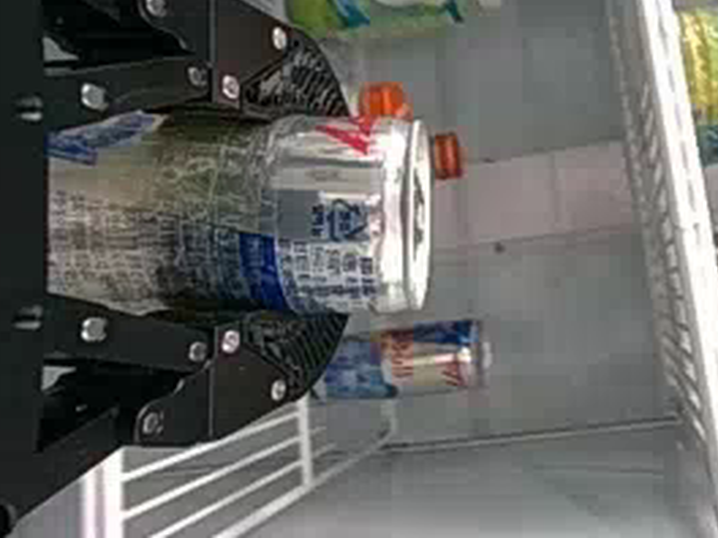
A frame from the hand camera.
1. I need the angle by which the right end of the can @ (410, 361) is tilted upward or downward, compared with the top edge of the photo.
up by 7°
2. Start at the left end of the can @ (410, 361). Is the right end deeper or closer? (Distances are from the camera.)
closer
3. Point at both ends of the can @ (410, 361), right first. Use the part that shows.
(490, 352) and (324, 371)
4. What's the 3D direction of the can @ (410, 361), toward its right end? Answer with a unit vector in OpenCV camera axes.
x=0.90, y=-0.12, z=-0.42
